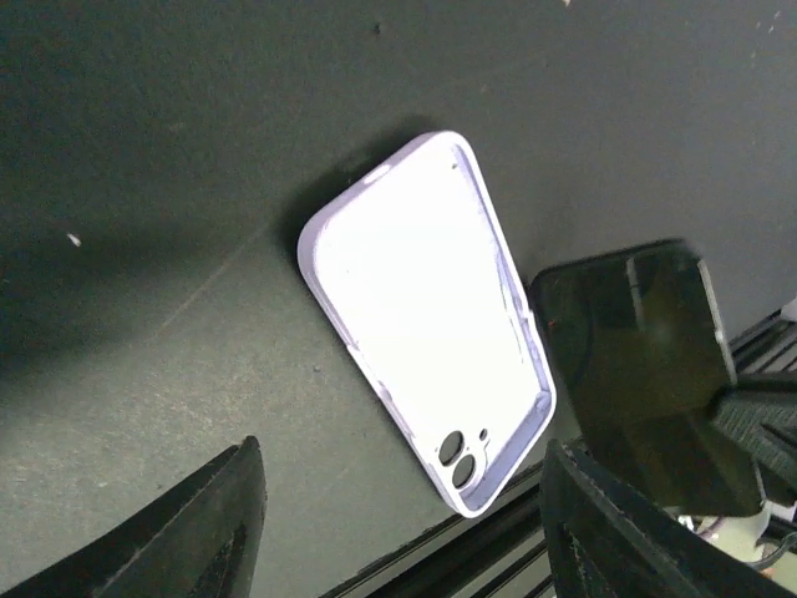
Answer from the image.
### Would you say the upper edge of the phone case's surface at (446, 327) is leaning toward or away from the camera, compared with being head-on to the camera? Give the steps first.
Normal (right, down, forward): [0.63, 0.18, -0.75]
Result: toward the camera

